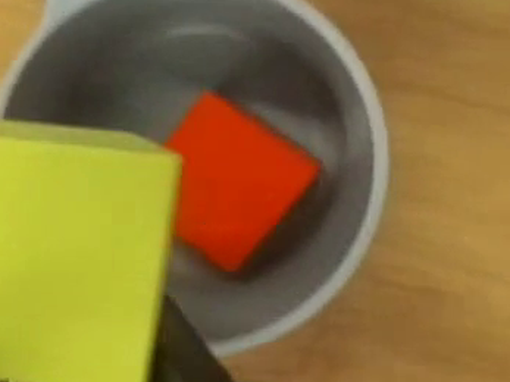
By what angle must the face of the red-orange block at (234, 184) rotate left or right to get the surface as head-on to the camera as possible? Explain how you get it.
Normal (right, down, forward): [-0.08, 0.13, -0.99]
Result: turn it 5 degrees right
